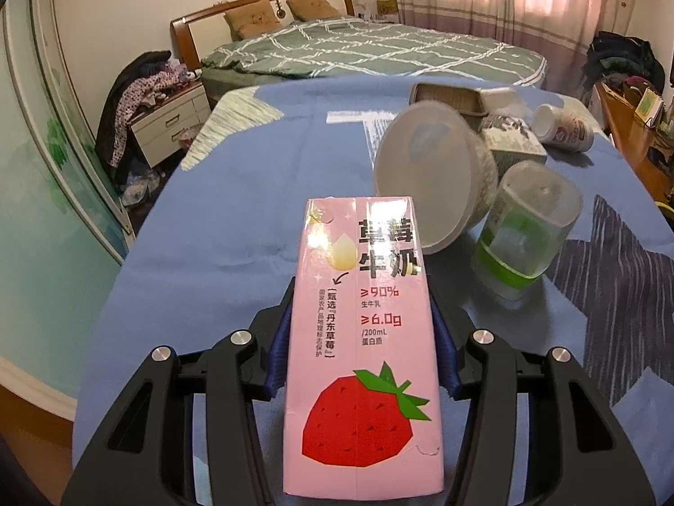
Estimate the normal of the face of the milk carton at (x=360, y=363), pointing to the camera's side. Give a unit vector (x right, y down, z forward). (-0.12, -0.58, -0.81)
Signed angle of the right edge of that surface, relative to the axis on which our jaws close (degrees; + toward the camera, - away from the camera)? 5
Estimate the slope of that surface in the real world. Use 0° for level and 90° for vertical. 1°
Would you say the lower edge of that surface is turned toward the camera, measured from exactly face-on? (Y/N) Y
